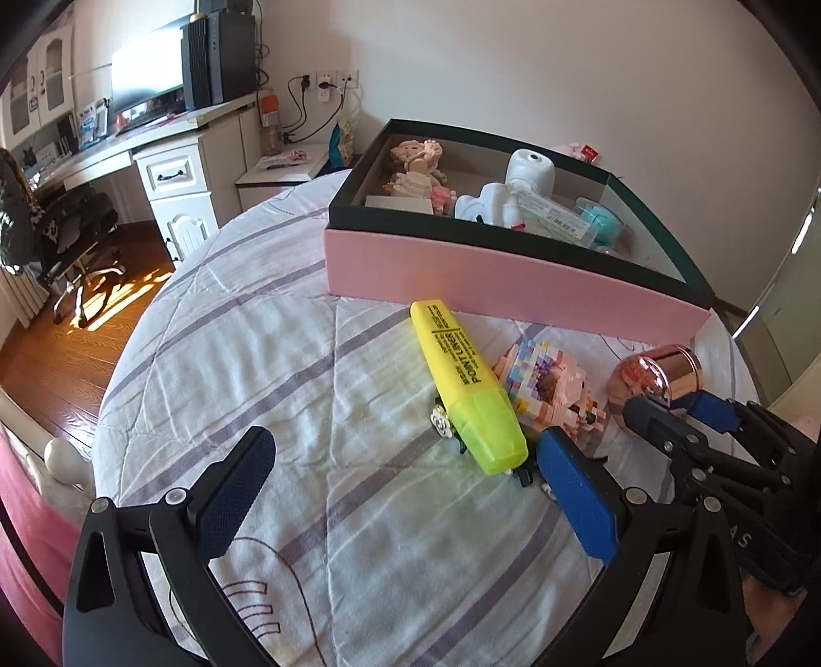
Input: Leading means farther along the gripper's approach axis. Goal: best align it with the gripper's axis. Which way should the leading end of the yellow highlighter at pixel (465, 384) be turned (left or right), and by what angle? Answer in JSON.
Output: {"turn": "right", "degrees": 16}
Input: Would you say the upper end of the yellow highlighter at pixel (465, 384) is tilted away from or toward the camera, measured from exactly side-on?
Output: away
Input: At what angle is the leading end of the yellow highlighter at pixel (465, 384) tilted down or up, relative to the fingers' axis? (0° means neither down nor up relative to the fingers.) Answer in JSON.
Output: {"direction": "up", "degrees": 29}
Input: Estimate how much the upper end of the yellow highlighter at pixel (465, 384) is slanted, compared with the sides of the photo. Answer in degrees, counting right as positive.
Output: -26
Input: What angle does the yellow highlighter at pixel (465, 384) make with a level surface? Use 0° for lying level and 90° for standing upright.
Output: 8 degrees
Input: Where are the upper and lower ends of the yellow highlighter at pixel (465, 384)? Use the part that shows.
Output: (422, 297) and (506, 472)
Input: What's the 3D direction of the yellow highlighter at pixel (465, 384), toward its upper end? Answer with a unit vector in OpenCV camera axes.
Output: x=-0.27, y=-0.67, z=0.70
